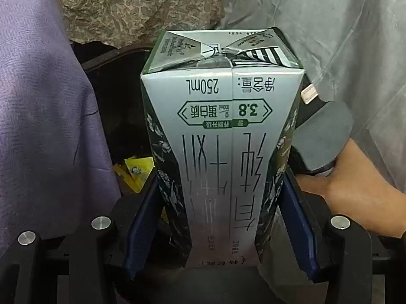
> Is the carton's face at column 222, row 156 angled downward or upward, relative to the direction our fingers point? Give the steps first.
Normal (right, down, forward): [-0.02, 0.59, -0.80]
Fingers: [0.06, -0.43, 0.90]
Result: Downward
